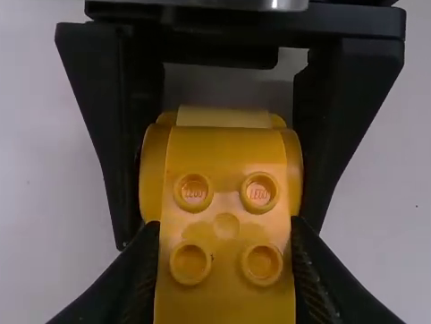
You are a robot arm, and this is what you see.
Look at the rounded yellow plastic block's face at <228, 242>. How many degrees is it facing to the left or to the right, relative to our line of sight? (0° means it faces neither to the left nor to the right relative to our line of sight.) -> to the right by 2 degrees
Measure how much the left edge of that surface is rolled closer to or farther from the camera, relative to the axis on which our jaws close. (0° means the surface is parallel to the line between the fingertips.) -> closer to the camera by 2 degrees
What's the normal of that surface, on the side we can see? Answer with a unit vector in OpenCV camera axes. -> (0.00, -0.27, -0.96)
